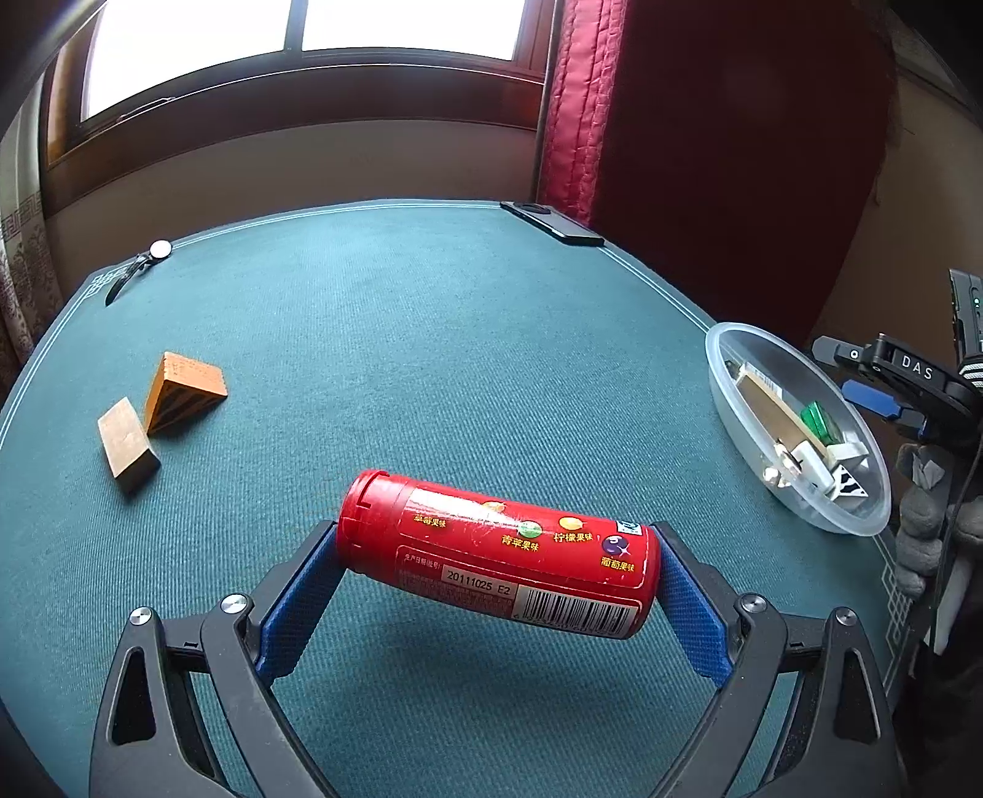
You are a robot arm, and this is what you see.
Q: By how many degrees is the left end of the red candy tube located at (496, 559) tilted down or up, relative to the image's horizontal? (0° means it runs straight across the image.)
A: up by 13°
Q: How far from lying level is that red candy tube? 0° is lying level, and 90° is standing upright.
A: 8°
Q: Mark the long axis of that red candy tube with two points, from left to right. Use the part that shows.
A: (339, 513) and (656, 588)
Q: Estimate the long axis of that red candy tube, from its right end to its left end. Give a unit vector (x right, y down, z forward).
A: [-0.97, -0.19, 0.18]
